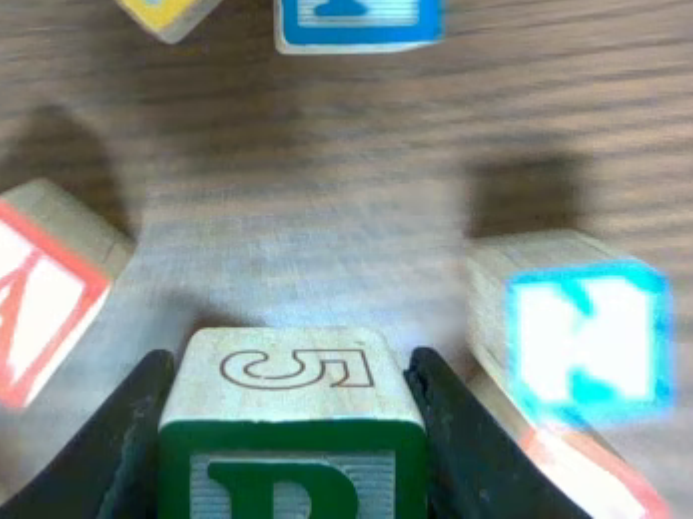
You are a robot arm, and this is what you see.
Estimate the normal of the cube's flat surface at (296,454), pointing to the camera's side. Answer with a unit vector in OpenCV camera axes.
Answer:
(0.10, 0.19, -0.98)
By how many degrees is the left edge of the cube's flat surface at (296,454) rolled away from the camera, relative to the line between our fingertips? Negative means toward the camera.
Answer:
0
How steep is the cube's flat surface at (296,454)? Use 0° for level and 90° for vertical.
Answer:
4°
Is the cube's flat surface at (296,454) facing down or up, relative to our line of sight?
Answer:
down
